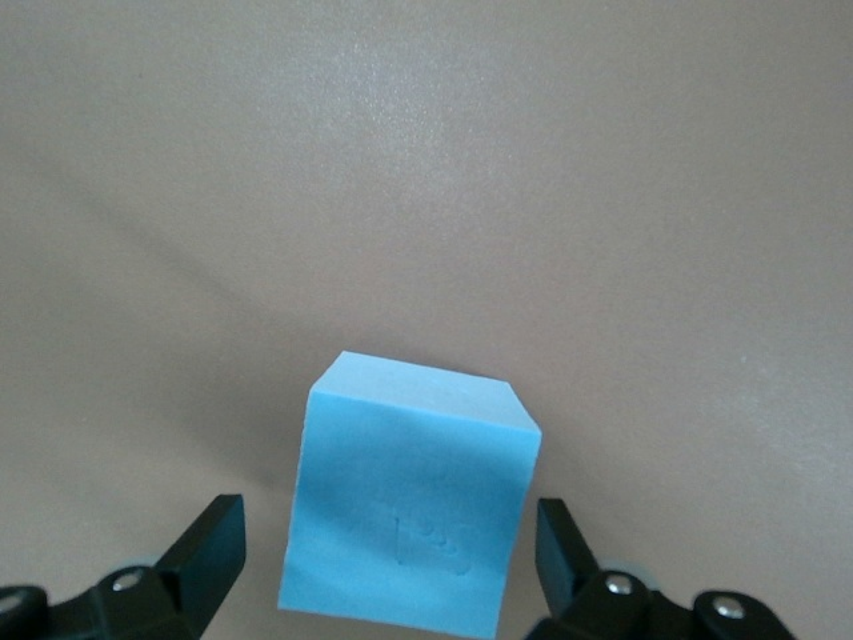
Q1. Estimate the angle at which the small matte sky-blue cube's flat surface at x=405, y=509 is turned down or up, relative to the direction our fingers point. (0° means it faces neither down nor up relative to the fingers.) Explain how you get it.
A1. Normal (right, down, forward): x=0.00, y=0.09, z=-1.00
Fingers: x=0.00, y=-0.11, z=0.99
Result: 1 degree up

